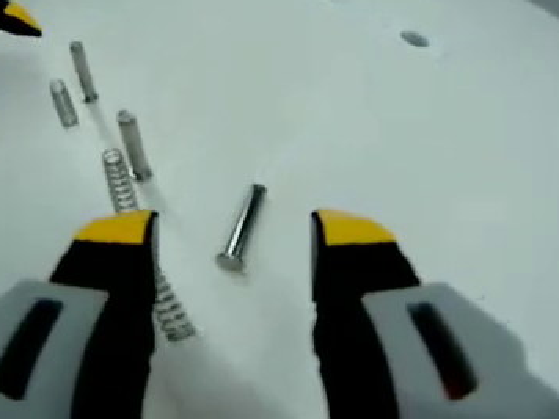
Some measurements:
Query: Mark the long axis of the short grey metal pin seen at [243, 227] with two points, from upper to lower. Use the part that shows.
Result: [259, 184] and [226, 269]
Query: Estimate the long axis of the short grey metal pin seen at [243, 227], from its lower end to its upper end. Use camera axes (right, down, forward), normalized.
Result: [0.23, -0.80, 0.55]
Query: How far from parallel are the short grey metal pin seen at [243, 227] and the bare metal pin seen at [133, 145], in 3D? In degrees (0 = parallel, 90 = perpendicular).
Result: 87 degrees.
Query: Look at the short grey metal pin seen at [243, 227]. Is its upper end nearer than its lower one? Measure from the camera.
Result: No.
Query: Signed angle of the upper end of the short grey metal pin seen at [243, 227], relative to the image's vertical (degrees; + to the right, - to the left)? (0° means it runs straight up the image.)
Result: 21
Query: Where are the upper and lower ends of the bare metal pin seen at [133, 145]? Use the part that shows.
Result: [124, 110] and [144, 181]
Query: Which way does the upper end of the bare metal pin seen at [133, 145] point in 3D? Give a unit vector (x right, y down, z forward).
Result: [0.13, -0.49, -0.86]
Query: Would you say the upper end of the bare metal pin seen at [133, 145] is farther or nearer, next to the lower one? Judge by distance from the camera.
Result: Nearer.
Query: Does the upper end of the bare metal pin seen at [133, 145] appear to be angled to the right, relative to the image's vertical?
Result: No.
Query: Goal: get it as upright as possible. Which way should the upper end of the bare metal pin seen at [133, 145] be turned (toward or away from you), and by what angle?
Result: 0 degrees.
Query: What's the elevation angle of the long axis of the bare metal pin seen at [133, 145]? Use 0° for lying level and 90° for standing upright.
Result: 90 degrees.
